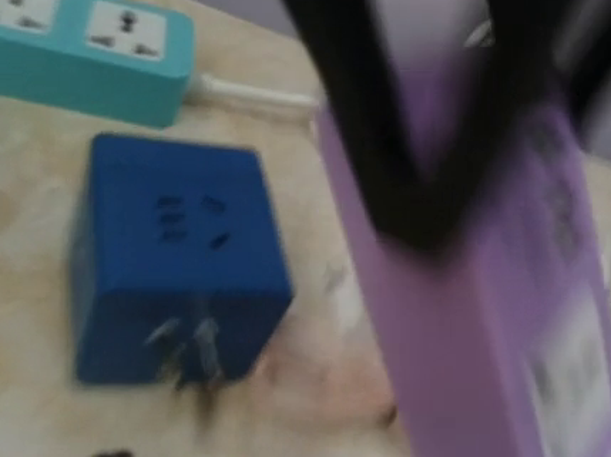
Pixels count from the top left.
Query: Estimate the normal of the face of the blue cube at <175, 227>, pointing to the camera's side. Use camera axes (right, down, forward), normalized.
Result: x=0.35, y=-0.61, z=-0.71
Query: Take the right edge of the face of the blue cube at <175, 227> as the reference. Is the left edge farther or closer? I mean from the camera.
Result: closer
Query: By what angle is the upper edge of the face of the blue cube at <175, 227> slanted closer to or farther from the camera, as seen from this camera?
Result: 39 degrees farther
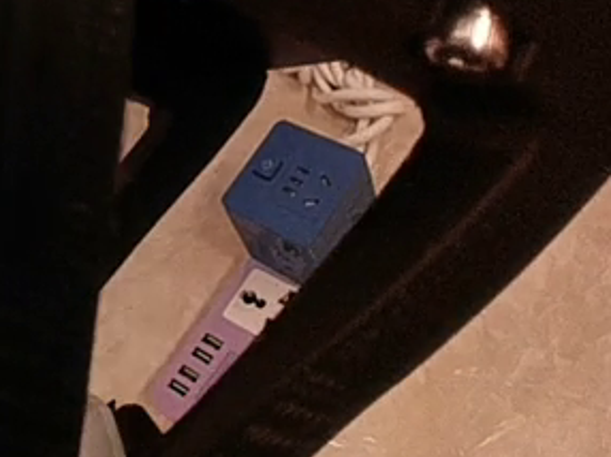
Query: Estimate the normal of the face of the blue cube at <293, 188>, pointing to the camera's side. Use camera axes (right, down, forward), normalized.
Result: x=-0.25, y=-0.42, z=-0.87
